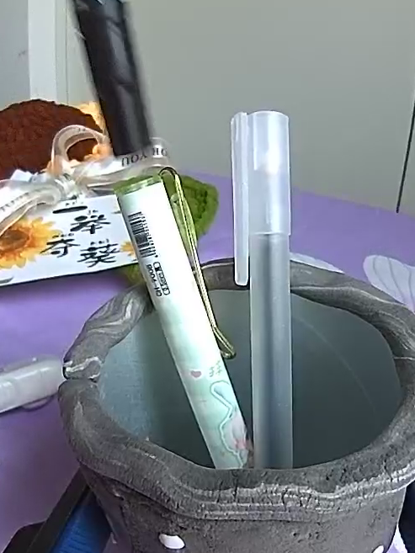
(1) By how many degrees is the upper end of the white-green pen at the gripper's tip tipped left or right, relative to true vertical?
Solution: Left by 17°.
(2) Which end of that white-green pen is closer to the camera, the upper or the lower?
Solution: The upper end.
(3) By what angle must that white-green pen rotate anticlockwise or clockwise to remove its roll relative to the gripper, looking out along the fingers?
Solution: Turn it clockwise by 15°.
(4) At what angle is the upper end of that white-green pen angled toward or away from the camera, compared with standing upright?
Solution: Away from the camera by 23°.
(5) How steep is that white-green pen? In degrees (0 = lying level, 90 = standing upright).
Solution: 63°.
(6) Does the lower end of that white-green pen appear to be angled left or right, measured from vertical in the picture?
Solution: Right.
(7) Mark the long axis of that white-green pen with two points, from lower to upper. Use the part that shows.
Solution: [234, 471] and [139, 150]
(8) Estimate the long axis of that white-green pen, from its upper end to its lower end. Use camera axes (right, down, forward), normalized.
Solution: (0.27, 0.96, 0.11)
